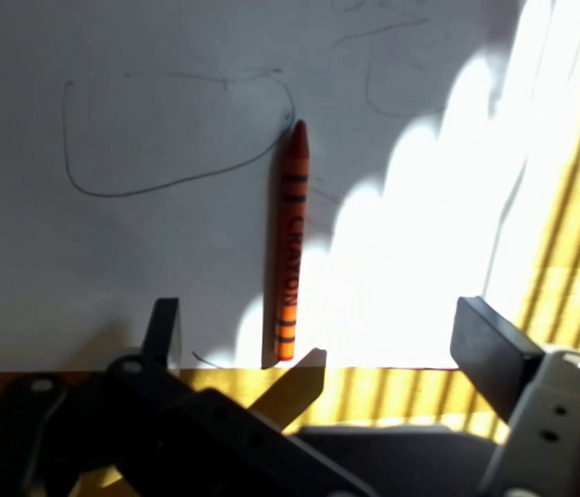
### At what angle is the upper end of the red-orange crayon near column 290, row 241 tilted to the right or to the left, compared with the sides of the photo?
right by 4 deg

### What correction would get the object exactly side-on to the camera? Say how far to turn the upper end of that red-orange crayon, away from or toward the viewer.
turn it away from the viewer by 23 deg

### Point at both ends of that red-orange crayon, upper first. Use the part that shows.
column 299, row 120 and column 282, row 360

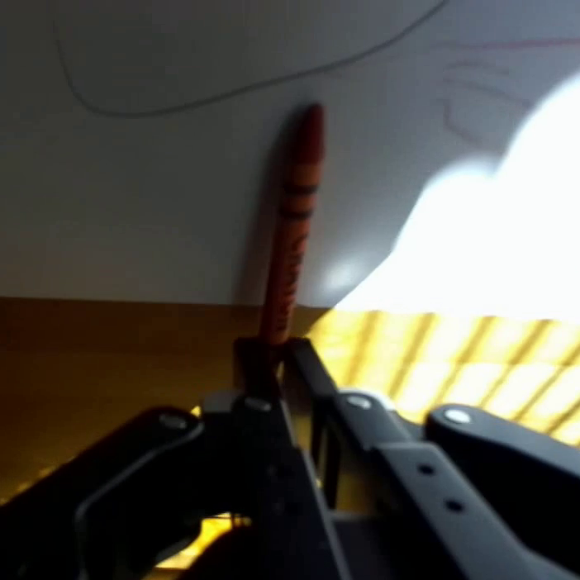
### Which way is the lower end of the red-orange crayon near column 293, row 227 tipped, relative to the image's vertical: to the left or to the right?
left

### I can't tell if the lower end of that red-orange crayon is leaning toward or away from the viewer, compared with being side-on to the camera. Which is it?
away

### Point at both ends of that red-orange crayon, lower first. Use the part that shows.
column 270, row 344 and column 317, row 104

